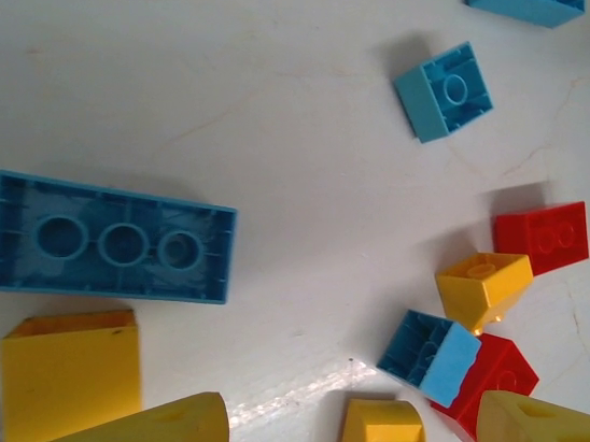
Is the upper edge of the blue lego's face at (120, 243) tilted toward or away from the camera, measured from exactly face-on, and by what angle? away by 1 degree
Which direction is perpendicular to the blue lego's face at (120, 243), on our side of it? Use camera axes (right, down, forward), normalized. [0.39, -0.07, -0.92]
